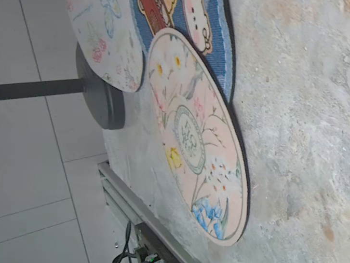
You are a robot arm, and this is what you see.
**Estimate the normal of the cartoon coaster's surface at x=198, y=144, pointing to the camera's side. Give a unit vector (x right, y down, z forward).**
x=-0.94, y=0.26, z=-0.24

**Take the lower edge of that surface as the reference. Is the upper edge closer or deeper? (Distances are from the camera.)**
Closer.

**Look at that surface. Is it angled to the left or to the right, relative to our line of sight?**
Left.

